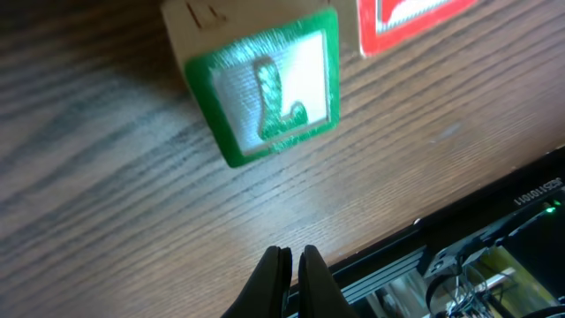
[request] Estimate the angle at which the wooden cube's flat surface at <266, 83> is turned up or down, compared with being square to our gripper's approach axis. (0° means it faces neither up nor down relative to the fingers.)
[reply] 19° down
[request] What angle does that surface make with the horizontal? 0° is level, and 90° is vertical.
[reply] 1°
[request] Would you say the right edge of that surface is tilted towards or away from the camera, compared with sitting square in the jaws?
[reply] away from the camera
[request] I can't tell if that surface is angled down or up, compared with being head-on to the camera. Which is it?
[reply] down
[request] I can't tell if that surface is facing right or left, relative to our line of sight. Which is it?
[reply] right
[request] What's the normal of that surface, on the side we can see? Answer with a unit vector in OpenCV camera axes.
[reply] x=0.37, y=0.66, z=-0.66
